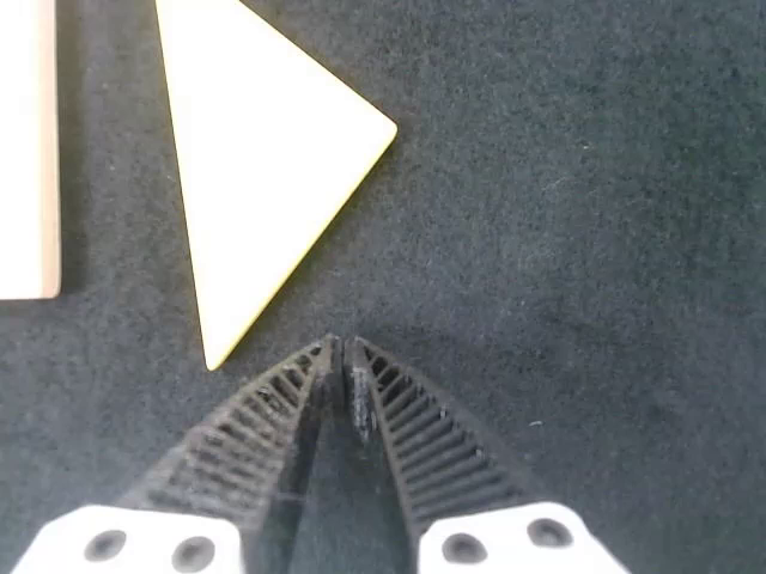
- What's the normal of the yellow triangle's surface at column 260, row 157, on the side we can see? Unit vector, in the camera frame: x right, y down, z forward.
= [0.05, 0.05, -1.00]
